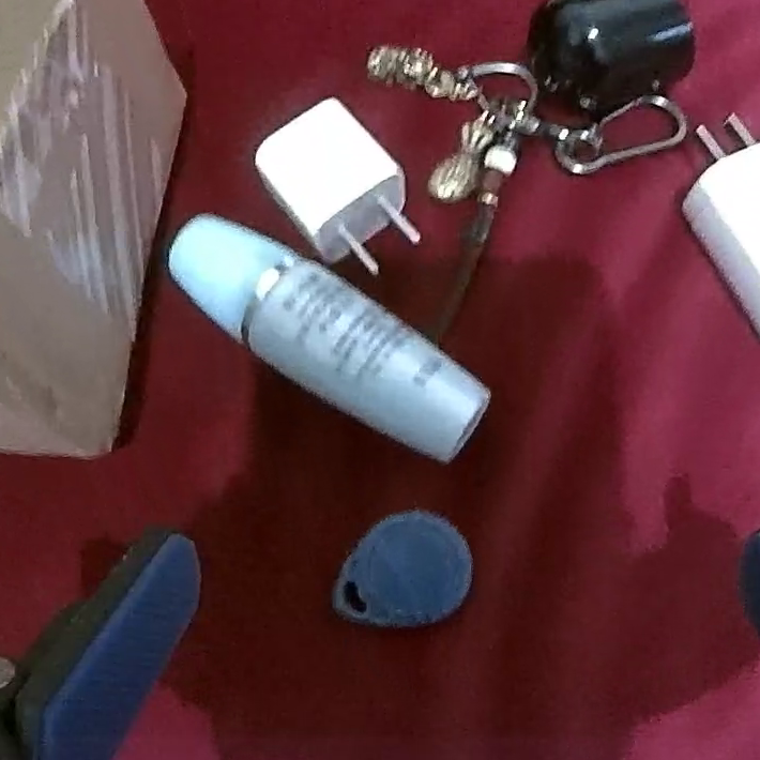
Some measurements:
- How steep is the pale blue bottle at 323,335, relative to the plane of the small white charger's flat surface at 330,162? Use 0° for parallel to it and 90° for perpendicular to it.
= 2 degrees
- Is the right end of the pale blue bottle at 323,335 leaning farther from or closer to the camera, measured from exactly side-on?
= closer
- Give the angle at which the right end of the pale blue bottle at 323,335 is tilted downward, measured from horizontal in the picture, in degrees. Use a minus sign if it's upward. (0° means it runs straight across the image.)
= 35
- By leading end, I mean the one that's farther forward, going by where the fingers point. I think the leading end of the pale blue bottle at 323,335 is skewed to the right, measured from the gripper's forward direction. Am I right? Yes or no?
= no
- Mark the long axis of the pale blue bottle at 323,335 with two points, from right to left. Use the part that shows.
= 471,436 and 179,231
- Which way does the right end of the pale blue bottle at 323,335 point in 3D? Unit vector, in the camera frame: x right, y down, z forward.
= (0.81, 0.55, -0.21)
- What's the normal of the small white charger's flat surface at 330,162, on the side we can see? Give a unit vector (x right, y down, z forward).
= (-0.10, -0.18, -0.98)
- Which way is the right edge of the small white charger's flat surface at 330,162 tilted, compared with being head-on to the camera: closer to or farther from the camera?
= closer
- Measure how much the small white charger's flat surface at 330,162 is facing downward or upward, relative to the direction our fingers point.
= up by 29 degrees
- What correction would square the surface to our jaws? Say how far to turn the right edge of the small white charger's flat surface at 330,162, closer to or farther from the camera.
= turn it closer to the camera by 3 degrees
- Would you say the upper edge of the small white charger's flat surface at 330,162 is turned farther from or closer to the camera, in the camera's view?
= farther
